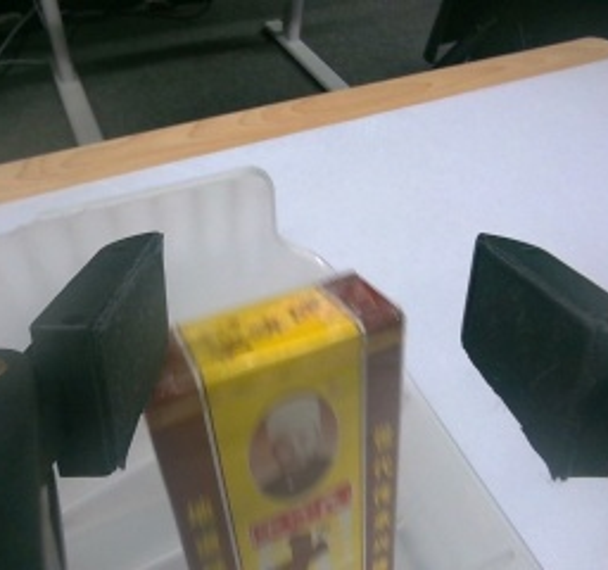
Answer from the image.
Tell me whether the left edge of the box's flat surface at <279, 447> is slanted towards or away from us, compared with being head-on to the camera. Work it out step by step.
Normal (right, down, forward): (0.41, 0.37, -0.83)
Result: Towards
